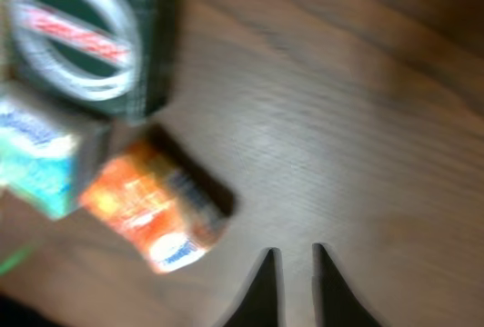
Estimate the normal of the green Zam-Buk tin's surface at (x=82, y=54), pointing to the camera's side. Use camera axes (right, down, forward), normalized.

[-0.36, 0.50, -0.79]

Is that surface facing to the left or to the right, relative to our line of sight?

To the left.

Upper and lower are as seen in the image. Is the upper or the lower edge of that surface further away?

The lower edge.

